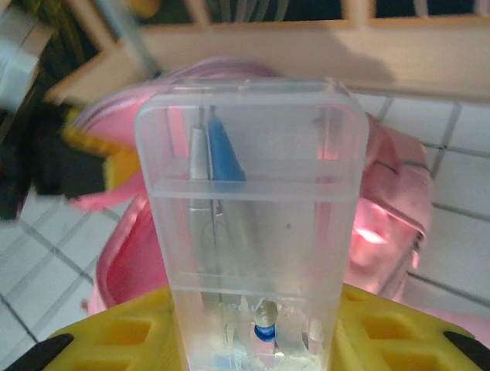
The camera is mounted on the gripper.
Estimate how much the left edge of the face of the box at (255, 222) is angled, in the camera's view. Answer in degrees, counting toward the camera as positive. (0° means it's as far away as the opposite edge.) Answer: -7
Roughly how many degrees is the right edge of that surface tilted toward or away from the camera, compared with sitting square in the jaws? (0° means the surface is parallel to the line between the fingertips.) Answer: toward the camera by 7°
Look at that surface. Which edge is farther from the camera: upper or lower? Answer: the lower edge
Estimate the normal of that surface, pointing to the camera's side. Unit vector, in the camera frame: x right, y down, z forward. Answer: [-0.13, 0.37, -0.92]
